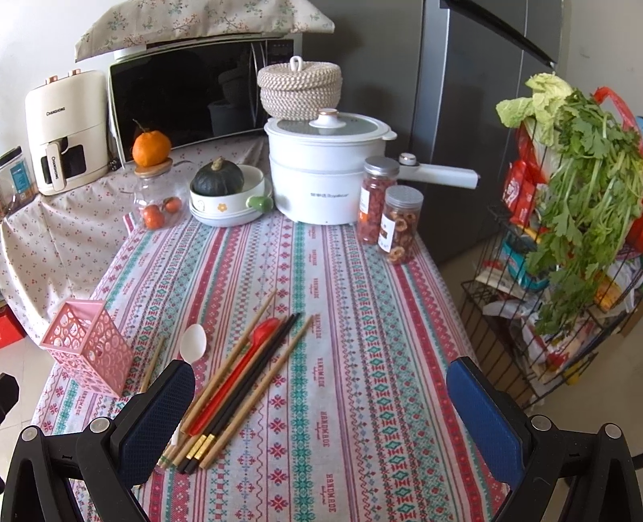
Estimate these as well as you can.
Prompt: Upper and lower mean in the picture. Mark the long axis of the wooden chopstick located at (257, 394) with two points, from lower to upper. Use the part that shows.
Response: (201, 468) and (313, 316)

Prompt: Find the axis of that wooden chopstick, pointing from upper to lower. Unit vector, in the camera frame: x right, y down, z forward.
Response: [-0.45, 0.53, -0.72]

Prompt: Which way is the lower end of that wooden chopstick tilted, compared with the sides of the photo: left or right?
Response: Left

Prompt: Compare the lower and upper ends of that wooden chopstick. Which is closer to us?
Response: The lower end

